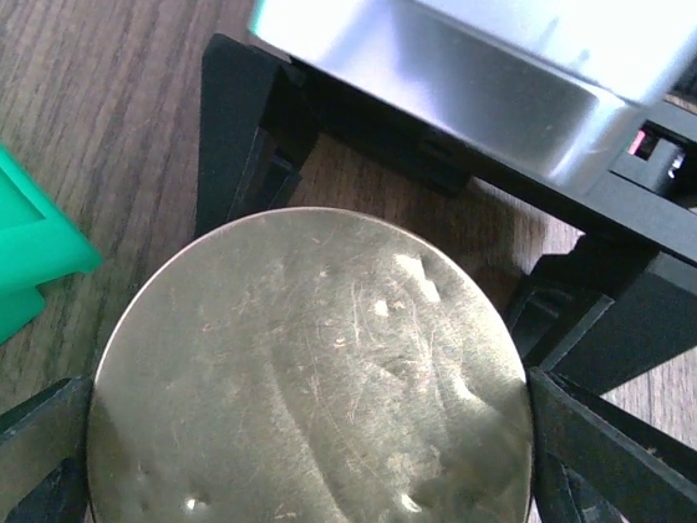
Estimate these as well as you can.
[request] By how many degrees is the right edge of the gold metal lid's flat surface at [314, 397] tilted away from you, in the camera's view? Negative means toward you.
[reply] 0
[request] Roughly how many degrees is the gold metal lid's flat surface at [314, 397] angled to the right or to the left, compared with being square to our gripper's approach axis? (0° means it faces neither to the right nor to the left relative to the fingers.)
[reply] 1 deg left
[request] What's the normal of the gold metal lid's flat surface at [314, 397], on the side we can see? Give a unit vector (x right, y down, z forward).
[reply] (0.07, -0.21, -0.98)
